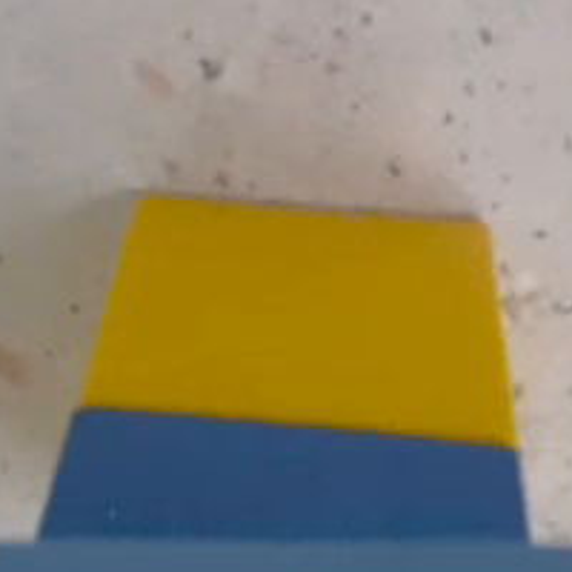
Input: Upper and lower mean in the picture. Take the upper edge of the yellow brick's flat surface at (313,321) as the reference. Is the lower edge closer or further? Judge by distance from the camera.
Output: Closer.
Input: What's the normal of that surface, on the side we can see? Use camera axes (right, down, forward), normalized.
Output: x=0.07, y=-0.92, z=-0.39
